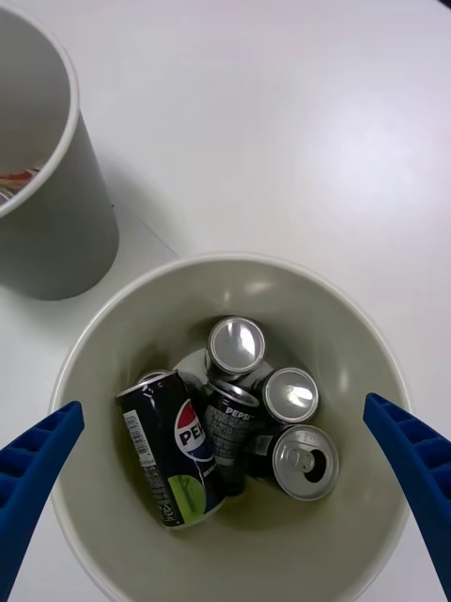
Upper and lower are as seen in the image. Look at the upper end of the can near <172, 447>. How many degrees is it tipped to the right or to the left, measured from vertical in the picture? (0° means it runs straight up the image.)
20° left
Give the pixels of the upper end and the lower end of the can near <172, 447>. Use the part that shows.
<147, 380> and <199, 521>
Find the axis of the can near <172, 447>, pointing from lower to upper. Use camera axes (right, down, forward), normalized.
[-0.38, -0.91, 0.18]
